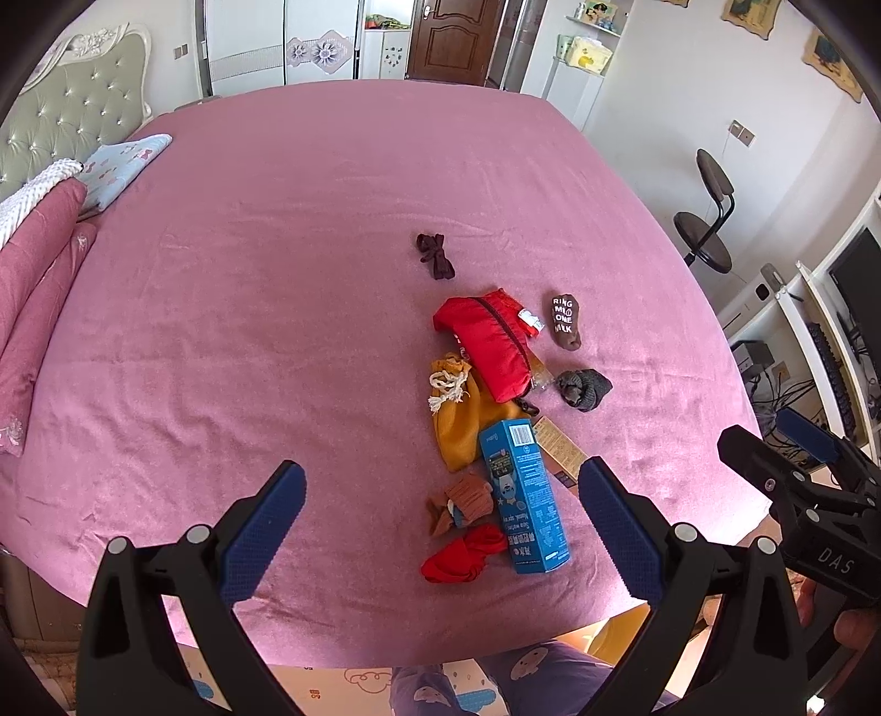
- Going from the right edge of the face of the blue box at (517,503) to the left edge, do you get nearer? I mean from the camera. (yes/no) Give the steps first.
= Normal (right, down, forward): (-0.82, -0.06, -0.57)
Result: no
